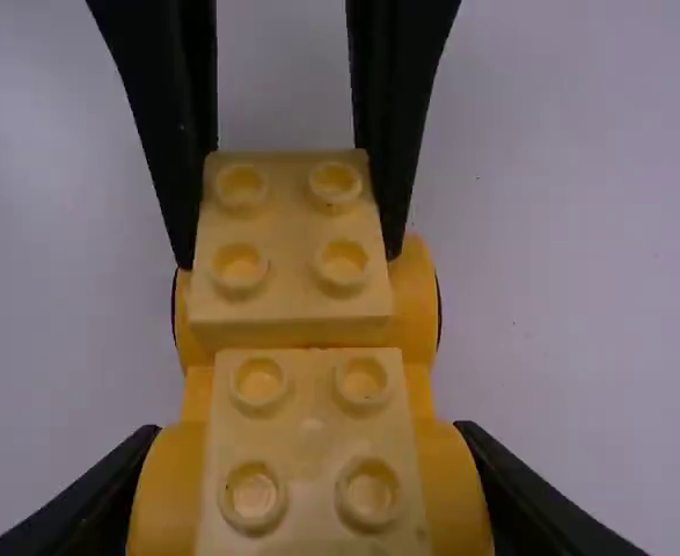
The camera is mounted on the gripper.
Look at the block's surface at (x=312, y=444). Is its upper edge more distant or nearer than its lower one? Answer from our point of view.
More distant

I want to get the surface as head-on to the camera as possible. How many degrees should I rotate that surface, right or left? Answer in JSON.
{"turn": "left", "degrees": 1}

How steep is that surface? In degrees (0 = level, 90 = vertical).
3 degrees

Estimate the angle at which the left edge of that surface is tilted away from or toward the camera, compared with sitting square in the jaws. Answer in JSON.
{"direction": "toward", "degrees": 2}

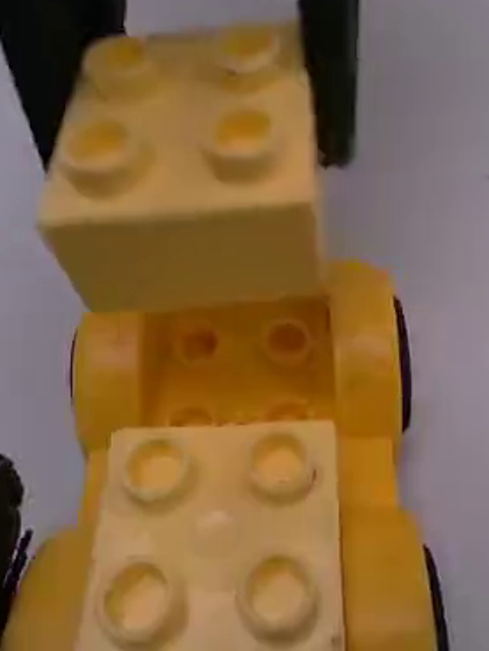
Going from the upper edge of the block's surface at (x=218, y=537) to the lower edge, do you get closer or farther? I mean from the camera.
Closer

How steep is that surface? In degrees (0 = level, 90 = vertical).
1 degree

